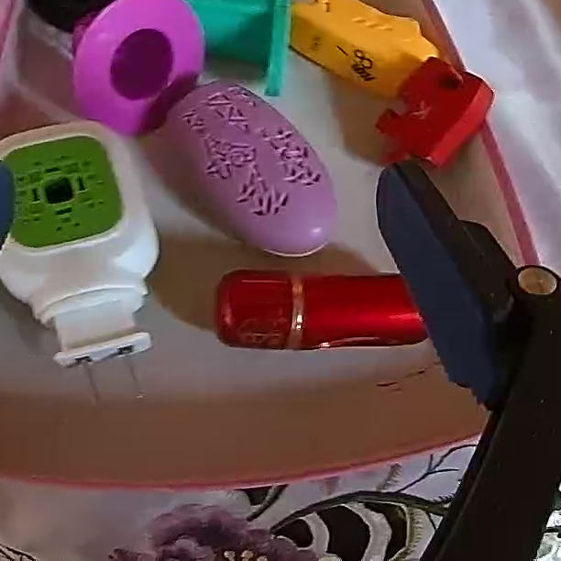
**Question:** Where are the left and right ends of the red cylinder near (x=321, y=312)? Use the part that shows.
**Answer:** (x=214, y=307) and (x=427, y=311)

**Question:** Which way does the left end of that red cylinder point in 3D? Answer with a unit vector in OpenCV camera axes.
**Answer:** x=-0.98, y=-0.07, z=-0.16

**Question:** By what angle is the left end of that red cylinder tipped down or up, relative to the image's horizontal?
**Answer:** Up by 1°

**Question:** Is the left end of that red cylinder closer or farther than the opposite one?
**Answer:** Closer

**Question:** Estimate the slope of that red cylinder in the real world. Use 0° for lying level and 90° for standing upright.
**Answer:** 0°

